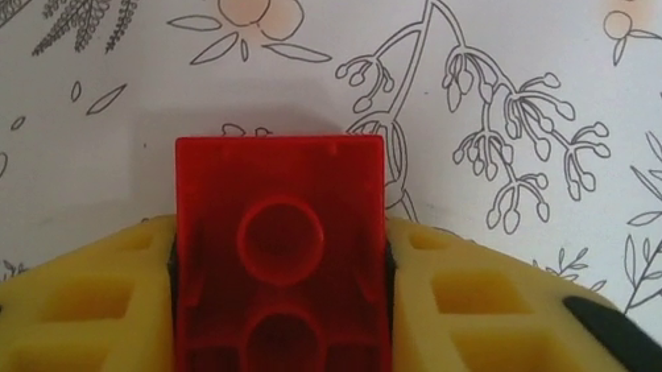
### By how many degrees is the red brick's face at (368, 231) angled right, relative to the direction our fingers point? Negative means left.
1

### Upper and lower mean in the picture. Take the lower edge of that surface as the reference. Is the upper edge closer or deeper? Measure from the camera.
Closer

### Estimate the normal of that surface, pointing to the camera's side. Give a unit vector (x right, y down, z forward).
x=0.11, y=0.22, z=-0.97

